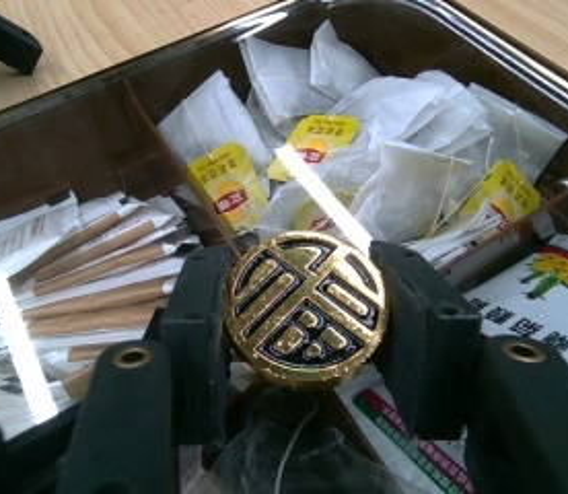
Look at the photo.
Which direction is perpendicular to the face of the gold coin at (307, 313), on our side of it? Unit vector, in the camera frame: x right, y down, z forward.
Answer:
(-0.04, -0.54, -0.84)
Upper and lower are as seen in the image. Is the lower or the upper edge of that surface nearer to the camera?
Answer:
Lower
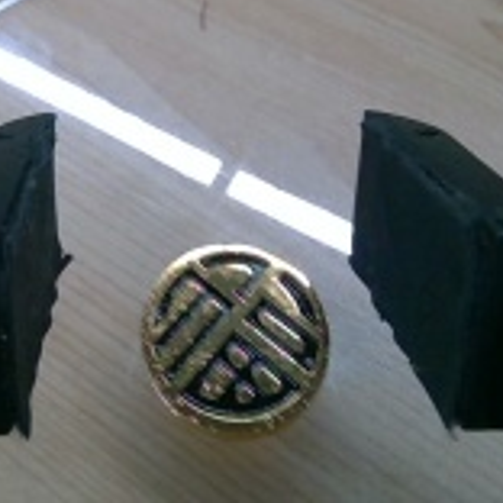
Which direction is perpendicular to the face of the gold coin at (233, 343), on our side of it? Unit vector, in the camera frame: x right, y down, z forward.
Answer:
(0.05, -0.24, -0.97)
